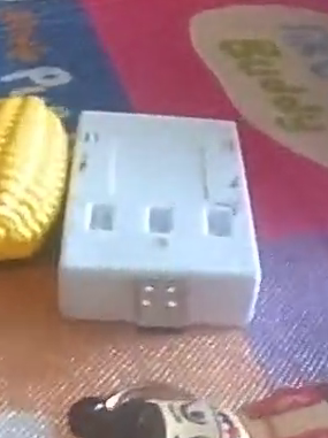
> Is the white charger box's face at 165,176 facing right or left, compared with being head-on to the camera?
right
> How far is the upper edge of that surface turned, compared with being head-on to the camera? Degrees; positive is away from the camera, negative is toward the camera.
57
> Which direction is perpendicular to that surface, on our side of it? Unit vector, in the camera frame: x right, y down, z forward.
(0.09, -0.81, -0.58)
